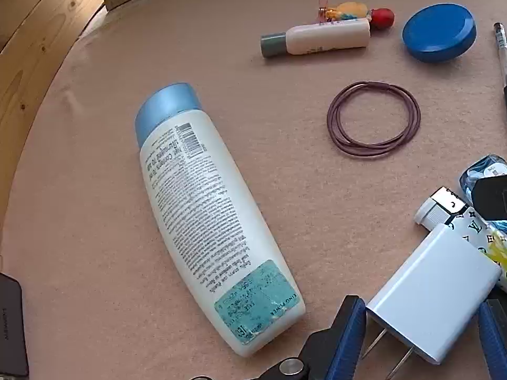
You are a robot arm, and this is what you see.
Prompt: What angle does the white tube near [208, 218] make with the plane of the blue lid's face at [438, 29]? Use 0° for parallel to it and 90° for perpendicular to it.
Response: 12°

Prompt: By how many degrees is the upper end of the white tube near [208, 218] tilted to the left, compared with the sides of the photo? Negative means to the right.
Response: 22

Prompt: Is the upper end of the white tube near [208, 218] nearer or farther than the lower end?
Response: farther

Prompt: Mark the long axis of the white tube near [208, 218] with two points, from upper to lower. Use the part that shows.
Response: [169, 85] and [270, 342]

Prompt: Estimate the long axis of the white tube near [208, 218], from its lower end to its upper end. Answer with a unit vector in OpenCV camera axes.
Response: [-0.40, -0.79, 0.46]

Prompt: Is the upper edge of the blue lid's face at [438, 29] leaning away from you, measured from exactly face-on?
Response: yes

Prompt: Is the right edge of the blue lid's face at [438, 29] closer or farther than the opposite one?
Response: closer

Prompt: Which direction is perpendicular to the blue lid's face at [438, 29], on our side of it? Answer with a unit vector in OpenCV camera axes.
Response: [-0.69, -0.29, -0.66]

